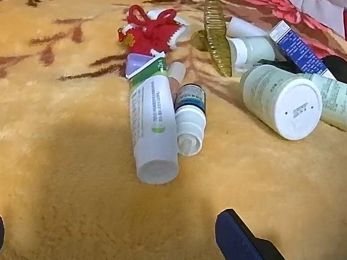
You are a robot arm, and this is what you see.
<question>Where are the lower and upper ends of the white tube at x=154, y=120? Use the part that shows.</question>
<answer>x=157, y=184 and x=148, y=56</answer>
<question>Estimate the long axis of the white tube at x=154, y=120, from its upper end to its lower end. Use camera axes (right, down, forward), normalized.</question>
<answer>[0.09, 0.69, -0.72]</answer>
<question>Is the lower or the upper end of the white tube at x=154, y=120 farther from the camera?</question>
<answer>upper</answer>
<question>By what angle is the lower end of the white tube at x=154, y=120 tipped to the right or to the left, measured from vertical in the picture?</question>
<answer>4° right</answer>
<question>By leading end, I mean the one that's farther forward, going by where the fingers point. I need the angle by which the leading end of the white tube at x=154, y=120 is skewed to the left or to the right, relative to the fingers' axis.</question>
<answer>5° right</answer>
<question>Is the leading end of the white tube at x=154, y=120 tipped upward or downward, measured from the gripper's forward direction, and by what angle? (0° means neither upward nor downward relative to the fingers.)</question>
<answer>31° up</answer>
